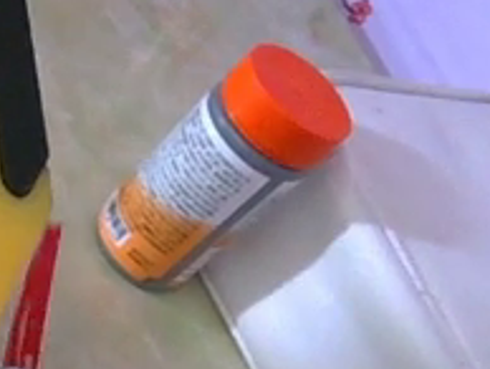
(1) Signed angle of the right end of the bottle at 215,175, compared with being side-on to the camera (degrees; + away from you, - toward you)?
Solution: -29
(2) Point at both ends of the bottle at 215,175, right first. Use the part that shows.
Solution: 321,72 and 117,269
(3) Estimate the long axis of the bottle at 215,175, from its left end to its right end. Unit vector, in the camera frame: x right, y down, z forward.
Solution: [0.64, -0.62, -0.46]
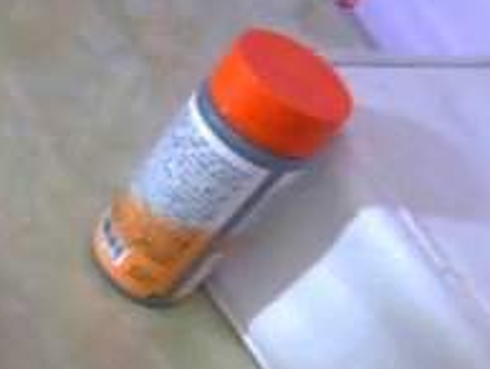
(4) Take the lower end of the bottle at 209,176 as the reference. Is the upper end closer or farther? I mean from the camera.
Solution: closer
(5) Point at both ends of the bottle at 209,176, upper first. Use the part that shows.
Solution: 310,49 and 119,291
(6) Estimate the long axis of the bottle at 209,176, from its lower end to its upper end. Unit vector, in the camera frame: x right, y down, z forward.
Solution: [0.56, -0.71, -0.43]
